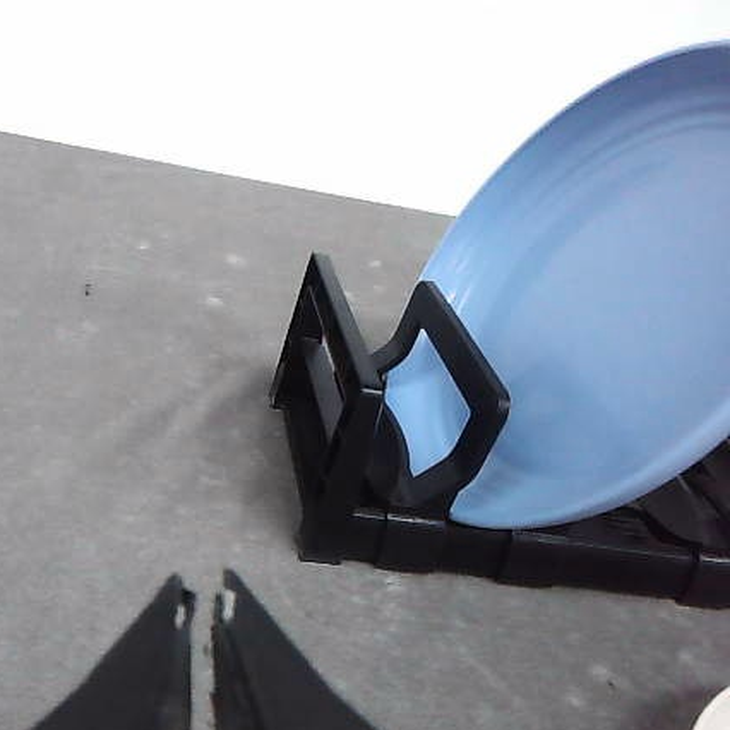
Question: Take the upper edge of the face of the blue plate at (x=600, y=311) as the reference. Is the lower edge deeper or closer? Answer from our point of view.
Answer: closer

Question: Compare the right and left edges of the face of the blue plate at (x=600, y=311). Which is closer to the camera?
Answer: the right edge

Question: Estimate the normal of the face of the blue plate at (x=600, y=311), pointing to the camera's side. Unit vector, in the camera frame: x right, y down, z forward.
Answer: (-0.79, -0.41, -0.46)

